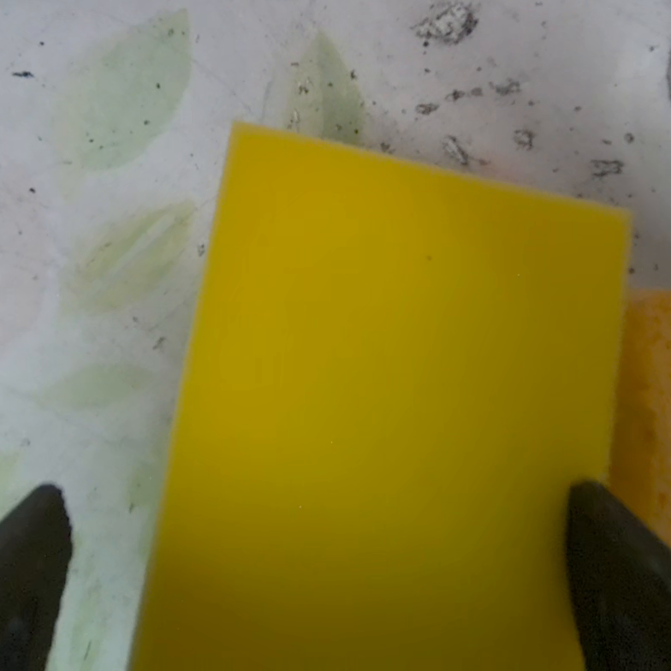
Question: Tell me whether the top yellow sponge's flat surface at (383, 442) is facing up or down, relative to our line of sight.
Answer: Down

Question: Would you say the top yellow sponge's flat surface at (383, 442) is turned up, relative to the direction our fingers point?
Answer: Yes

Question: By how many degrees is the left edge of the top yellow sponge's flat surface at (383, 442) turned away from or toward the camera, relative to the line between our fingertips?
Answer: 4° toward the camera

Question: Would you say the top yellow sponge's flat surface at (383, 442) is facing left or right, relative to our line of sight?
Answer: Right

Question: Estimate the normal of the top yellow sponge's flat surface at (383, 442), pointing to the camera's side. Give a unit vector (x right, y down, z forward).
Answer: x=0.11, y=0.07, z=-0.99

